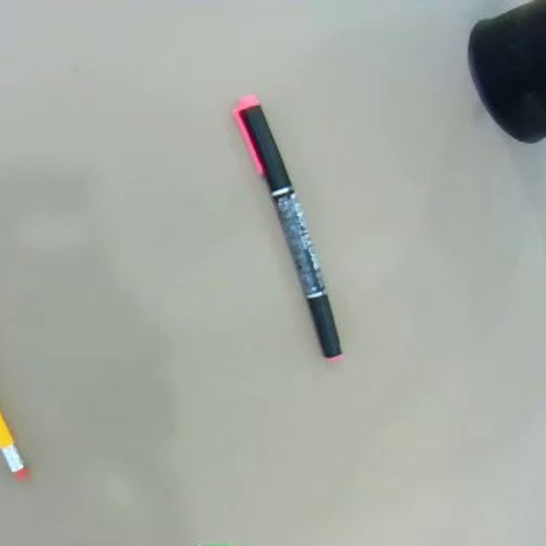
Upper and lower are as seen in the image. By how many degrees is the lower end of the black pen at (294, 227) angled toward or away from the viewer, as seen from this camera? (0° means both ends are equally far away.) 4 deg away.
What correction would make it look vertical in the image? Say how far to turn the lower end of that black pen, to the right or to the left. Turn it 20 deg left.
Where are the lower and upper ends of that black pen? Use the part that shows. (335, 359) and (242, 97)
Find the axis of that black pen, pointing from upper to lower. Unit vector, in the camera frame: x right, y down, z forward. [0.31, 0.94, 0.13]
